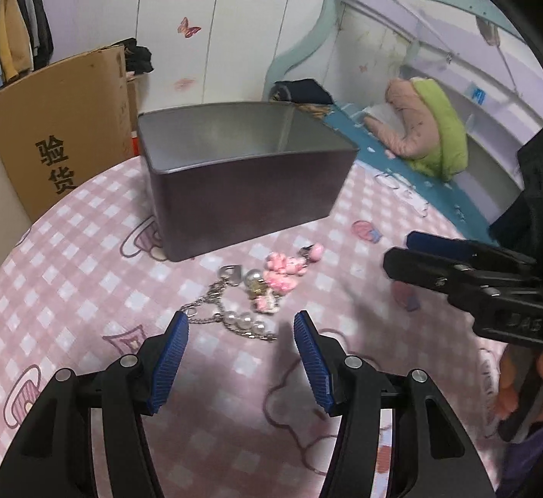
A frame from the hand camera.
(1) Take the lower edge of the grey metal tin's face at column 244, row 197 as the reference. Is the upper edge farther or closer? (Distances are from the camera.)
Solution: closer
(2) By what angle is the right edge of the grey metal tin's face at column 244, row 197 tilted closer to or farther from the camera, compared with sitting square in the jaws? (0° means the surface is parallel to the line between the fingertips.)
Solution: farther by 26°
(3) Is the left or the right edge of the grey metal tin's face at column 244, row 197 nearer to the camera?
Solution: left
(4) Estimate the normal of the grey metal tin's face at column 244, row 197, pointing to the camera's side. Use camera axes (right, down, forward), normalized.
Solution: x=0.49, y=0.73, z=-0.47
